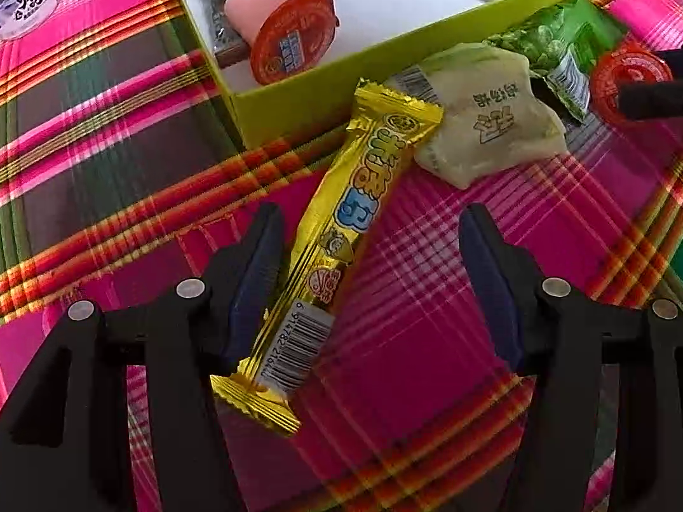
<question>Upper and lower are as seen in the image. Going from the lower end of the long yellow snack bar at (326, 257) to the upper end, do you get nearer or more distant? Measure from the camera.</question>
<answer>more distant</answer>
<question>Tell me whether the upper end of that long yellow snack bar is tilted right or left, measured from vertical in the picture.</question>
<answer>right</answer>
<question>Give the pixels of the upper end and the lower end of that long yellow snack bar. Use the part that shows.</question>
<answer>(400, 89) and (250, 419)</answer>
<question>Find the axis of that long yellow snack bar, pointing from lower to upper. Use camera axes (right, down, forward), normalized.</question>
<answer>x=0.39, y=-0.90, z=0.19</answer>
